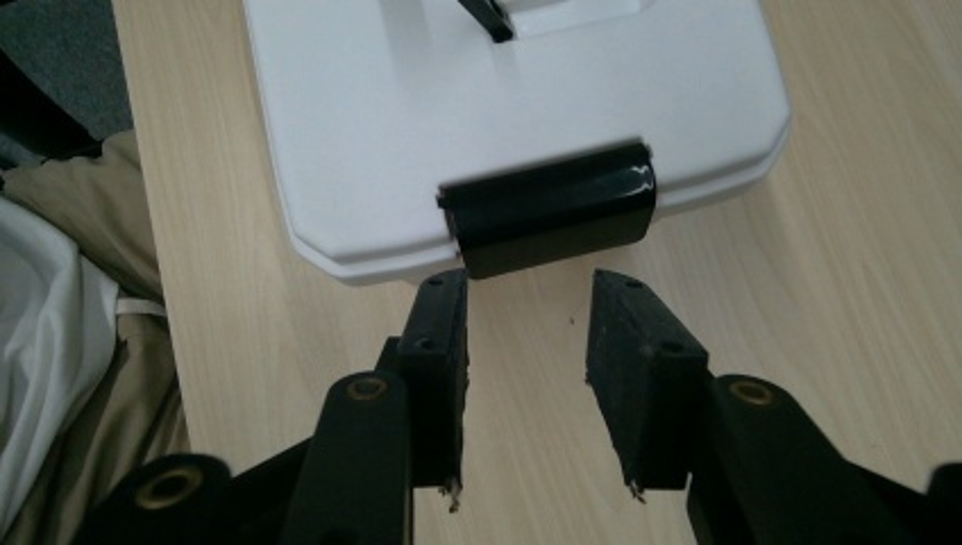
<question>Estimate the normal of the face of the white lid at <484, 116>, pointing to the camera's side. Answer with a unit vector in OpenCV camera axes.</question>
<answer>[-0.01, -0.11, -0.99]</answer>
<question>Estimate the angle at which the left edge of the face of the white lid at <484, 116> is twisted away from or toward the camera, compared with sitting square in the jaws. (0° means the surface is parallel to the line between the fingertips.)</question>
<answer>away by 1°</answer>
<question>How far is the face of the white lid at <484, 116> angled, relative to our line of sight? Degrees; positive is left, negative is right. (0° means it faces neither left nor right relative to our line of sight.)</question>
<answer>0</answer>
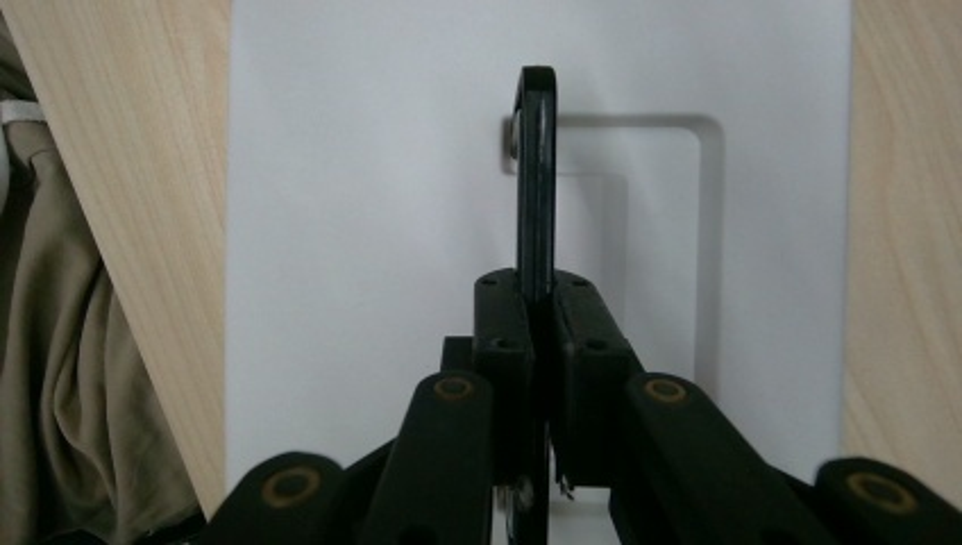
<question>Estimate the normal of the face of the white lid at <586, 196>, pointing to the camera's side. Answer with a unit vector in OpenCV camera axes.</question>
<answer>[-0.09, 0.03, -1.00]</answer>
